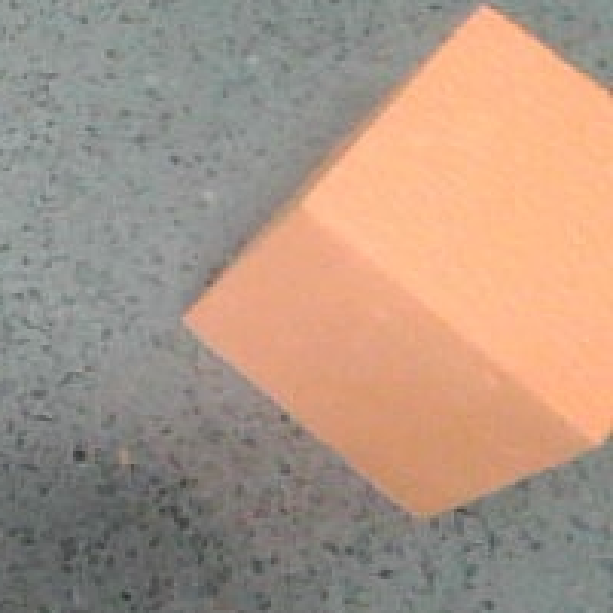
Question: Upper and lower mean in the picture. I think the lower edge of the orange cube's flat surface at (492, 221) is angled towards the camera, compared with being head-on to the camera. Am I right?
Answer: Yep

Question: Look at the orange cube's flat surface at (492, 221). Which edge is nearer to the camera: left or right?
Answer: The left edge

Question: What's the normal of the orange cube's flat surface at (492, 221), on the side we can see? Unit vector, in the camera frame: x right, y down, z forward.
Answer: x=0.38, y=-0.36, z=-0.85

